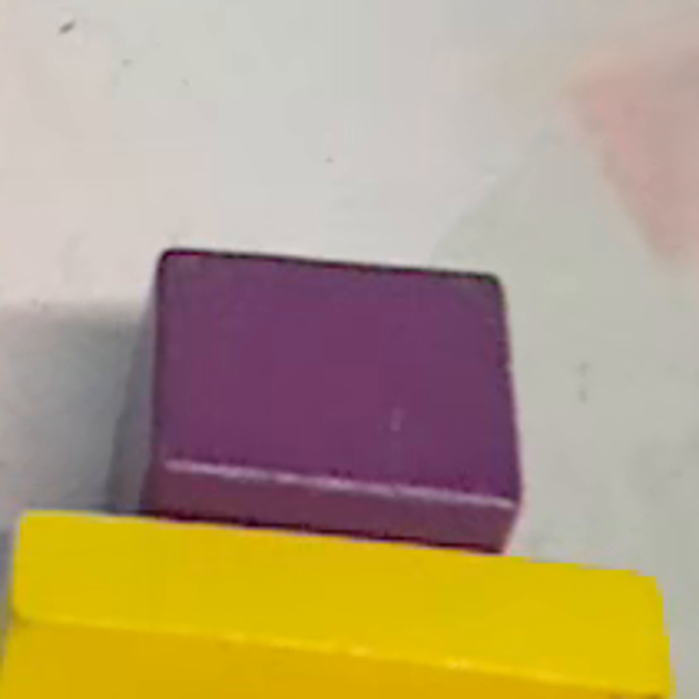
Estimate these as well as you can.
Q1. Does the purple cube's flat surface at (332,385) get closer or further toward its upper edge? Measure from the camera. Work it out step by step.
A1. Normal (right, down, forward): x=0.20, y=-0.80, z=-0.56
Result: further

